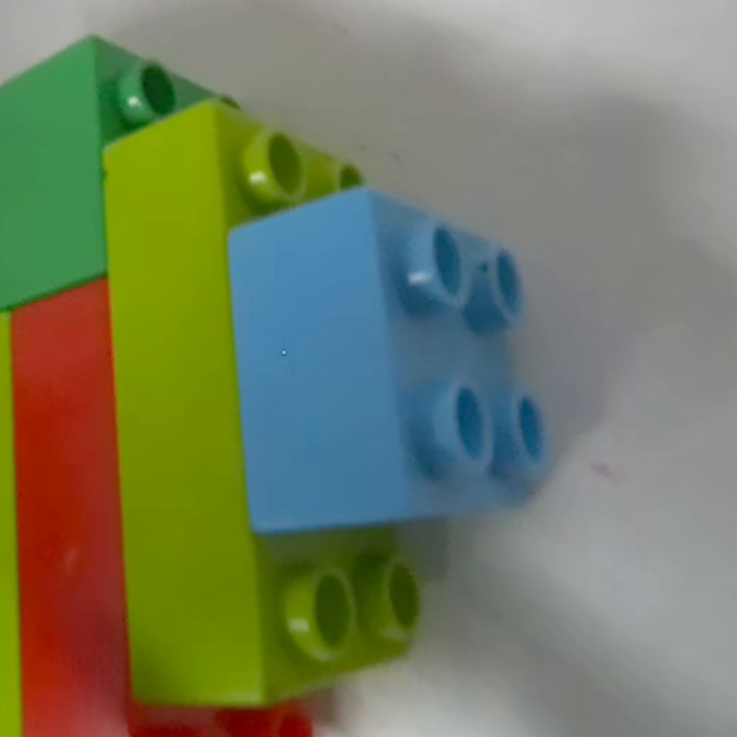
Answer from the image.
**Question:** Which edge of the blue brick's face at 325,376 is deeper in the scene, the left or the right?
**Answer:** left

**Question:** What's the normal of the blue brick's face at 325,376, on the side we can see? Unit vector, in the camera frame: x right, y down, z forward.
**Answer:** x=-0.46, y=-0.06, z=-0.89

